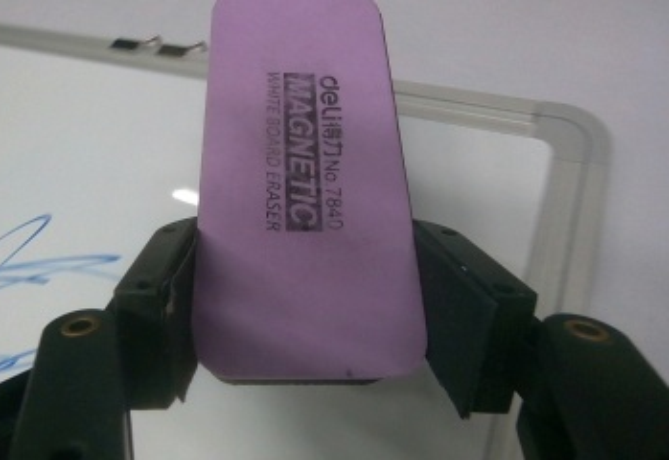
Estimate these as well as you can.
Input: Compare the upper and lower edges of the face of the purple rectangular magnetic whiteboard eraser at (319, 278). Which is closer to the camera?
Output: the lower edge
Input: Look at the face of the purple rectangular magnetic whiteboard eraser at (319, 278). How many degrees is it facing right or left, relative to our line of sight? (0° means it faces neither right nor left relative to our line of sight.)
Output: 6° right
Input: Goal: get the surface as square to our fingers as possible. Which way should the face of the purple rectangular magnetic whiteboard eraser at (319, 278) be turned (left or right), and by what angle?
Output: turn it 3° right
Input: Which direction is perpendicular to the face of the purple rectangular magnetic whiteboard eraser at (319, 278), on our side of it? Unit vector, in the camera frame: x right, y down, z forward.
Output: (0.13, -0.33, -0.93)
